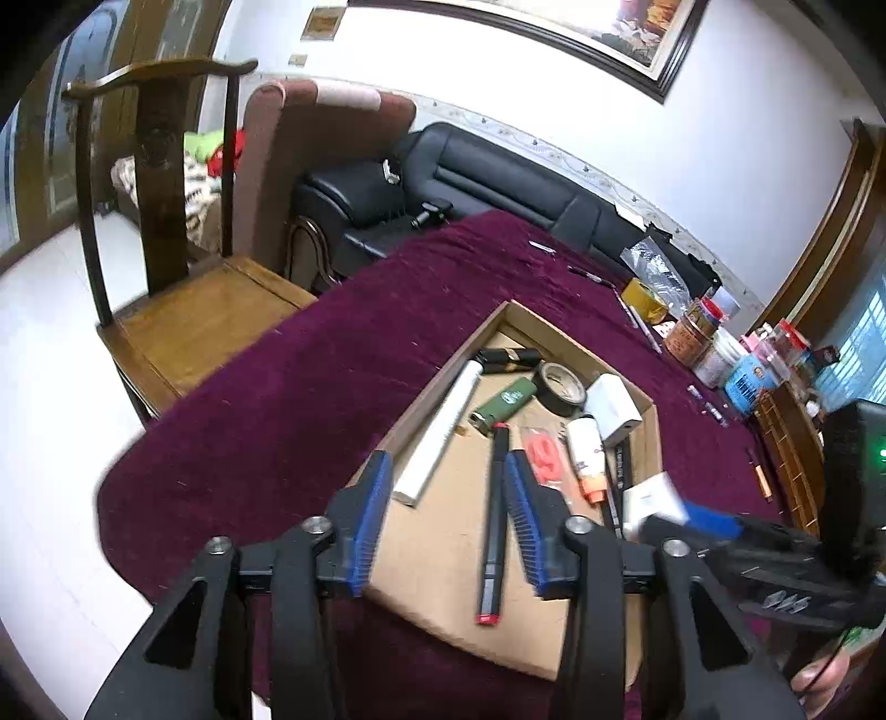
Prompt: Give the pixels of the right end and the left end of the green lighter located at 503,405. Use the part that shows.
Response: 533,383 and 472,427

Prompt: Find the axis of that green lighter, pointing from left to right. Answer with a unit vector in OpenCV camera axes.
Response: x=0.69, y=-0.30, z=0.66

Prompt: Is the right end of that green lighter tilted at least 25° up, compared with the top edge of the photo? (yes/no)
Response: Yes.

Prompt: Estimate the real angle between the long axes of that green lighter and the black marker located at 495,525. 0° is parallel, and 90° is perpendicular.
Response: 39°.

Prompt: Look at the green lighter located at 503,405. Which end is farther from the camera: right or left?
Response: Right.

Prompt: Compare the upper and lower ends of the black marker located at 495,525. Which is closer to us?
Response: Lower.

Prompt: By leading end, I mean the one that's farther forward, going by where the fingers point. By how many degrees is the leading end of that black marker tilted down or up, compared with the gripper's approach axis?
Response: Up by 28°.

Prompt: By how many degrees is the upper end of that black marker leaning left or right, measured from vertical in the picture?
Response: Right by 3°.

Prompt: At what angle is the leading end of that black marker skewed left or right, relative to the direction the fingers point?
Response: Right by 8°.

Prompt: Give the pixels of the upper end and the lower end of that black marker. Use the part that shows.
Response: 498,422 and 488,625

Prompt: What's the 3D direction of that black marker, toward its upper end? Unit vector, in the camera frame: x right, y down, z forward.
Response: x=0.12, y=-0.65, z=0.75

